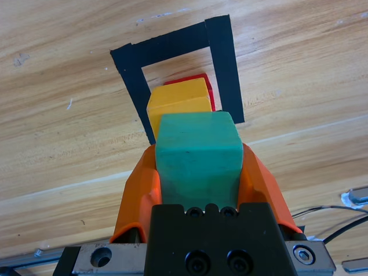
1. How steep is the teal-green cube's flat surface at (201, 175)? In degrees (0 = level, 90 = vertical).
4 degrees
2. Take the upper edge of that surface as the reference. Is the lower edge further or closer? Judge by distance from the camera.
further
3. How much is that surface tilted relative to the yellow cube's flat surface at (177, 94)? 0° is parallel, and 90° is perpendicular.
88 degrees
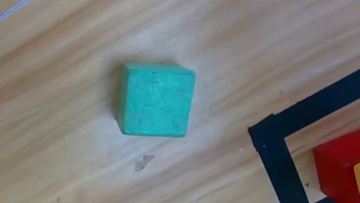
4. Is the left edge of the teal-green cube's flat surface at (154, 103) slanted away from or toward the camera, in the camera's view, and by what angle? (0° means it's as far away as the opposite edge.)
11 degrees toward
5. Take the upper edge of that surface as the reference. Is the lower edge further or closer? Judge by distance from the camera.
further
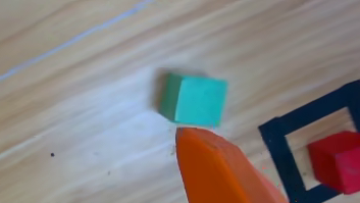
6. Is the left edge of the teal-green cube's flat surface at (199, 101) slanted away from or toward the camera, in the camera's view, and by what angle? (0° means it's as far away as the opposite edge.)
22 degrees toward
